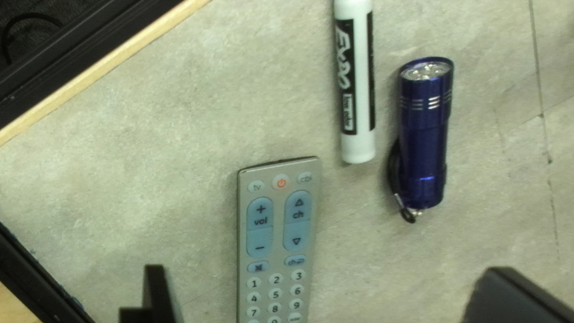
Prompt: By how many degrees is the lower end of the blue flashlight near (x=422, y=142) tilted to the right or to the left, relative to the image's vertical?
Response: left by 6 degrees

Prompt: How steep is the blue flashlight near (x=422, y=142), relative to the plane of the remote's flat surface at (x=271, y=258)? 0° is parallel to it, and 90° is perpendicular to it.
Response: 8 degrees

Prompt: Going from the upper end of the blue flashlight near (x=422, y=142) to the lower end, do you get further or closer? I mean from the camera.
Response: further

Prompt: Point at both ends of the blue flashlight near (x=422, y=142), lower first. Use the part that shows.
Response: (x=414, y=222) and (x=430, y=56)

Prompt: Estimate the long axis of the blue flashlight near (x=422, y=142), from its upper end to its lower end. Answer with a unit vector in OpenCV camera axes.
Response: (0.11, 0.81, 0.58)

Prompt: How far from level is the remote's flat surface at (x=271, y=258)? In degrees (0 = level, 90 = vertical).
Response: 4 degrees

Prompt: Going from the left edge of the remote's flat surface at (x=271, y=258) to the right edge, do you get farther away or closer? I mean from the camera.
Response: farther away

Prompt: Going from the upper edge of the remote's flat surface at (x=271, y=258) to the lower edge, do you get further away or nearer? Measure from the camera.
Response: further away

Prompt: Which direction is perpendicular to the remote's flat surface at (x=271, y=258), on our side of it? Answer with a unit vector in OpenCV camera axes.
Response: (0.38, 0.38, -0.84)

